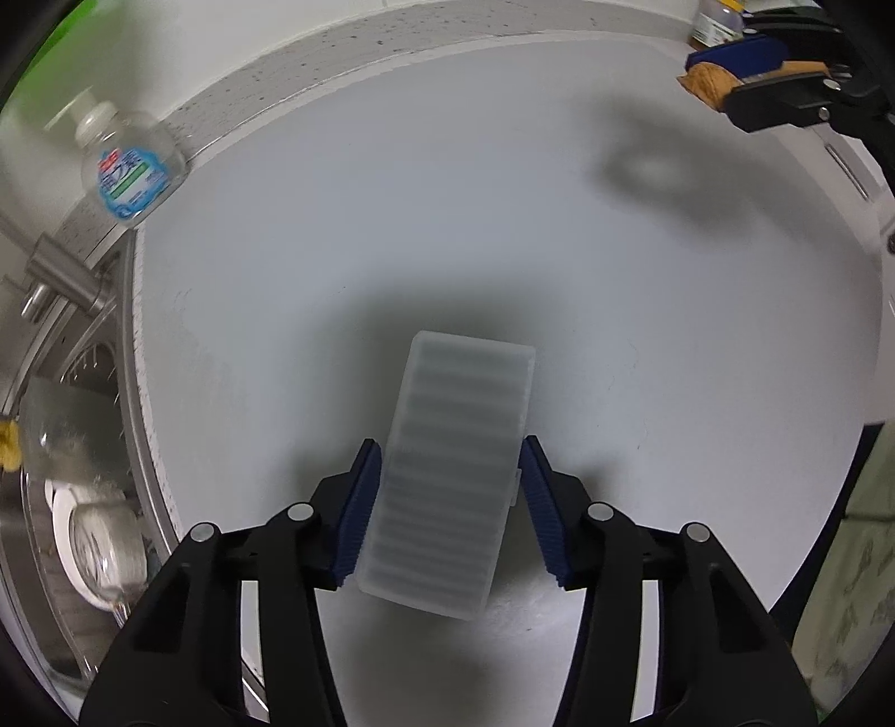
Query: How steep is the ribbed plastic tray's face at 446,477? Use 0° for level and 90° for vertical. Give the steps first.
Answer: Normal (right, down, forward): [-0.12, -0.30, -0.95]
Up: [-0.06, -0.30, -0.95]
Result: 4°.
